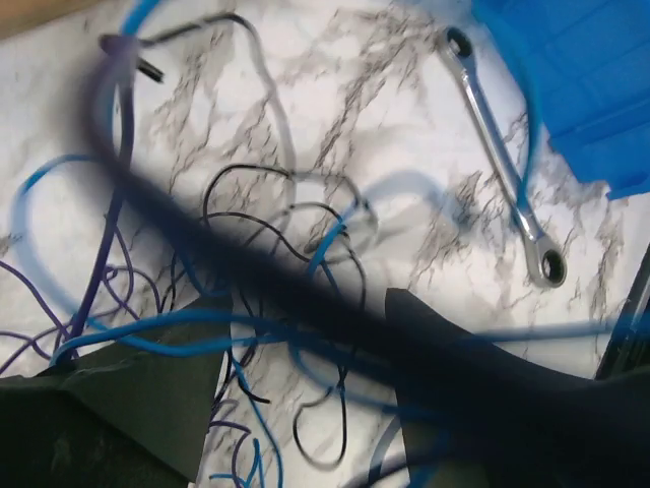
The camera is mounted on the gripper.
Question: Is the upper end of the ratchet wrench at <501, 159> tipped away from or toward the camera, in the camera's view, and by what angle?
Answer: 1° toward

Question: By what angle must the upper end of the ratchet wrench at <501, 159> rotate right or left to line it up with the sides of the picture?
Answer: Turn it 23° right

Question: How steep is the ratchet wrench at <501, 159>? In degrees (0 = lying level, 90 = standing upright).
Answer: 1°

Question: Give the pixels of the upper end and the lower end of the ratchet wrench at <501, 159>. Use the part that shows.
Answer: <445, 28> and <553, 288>

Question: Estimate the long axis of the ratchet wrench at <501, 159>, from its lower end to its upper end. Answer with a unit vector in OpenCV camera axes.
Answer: (-0.40, -0.92, -0.03)

